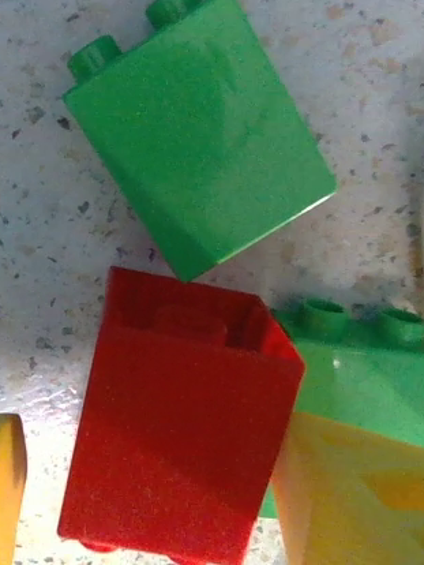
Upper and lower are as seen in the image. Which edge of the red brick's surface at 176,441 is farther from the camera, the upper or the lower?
the lower edge
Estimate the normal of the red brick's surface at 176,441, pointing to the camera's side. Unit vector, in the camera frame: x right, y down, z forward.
x=0.15, y=0.27, z=-0.95
